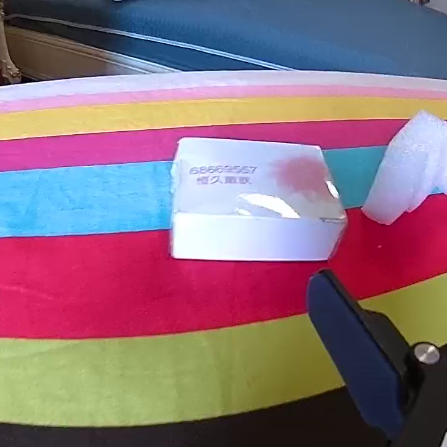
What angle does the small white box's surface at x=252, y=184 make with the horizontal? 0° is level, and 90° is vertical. 2 degrees
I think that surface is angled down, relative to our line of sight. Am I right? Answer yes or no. no
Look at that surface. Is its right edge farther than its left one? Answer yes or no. yes
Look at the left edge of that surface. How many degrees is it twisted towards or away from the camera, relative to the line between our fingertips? away from the camera by 2 degrees
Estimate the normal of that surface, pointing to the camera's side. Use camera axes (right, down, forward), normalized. [0.11, -0.66, -0.74]
